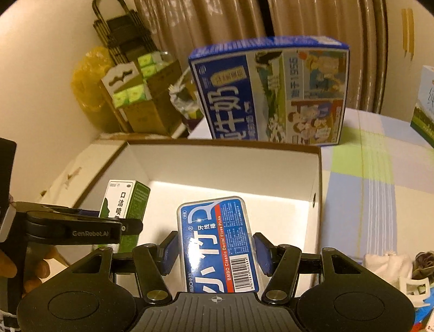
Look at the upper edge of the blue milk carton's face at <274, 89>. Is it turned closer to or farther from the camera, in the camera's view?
closer
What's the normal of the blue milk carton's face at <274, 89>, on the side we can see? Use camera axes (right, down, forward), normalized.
(-0.04, 0.69, -0.72)
